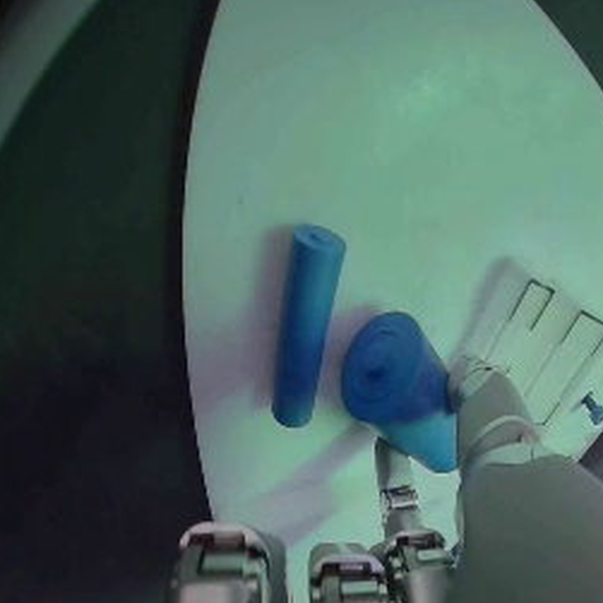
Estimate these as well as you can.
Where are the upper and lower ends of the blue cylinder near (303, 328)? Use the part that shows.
(323, 228) and (290, 427)
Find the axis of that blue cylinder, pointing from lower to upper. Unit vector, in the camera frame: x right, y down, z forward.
[0.17, -0.88, -0.45]
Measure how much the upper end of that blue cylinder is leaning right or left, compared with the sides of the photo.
right by 9 deg
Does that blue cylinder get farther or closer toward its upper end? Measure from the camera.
closer
